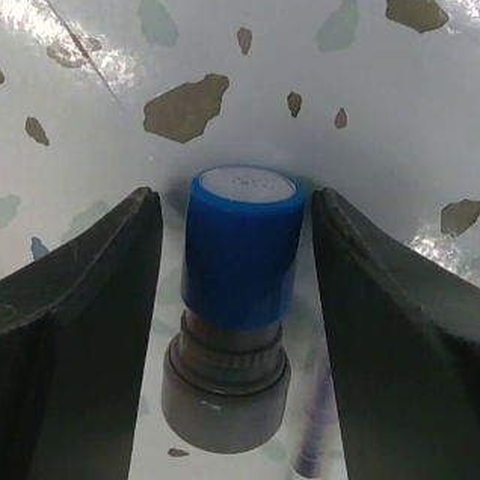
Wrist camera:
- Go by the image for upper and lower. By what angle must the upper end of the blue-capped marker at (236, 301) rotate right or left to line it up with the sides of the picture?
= Turn it 7 degrees left
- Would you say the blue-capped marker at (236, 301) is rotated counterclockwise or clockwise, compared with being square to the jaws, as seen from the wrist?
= Clockwise
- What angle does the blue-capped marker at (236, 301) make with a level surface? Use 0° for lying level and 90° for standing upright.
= 5 degrees
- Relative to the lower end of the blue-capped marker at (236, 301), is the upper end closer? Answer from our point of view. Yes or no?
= Yes
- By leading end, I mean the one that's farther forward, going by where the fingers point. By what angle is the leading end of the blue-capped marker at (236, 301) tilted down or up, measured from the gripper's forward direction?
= 53 degrees up
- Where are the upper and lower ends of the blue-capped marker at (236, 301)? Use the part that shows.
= (253, 167) and (217, 451)
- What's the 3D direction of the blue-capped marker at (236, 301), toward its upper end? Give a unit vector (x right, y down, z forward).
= [0.11, -0.90, -0.41]
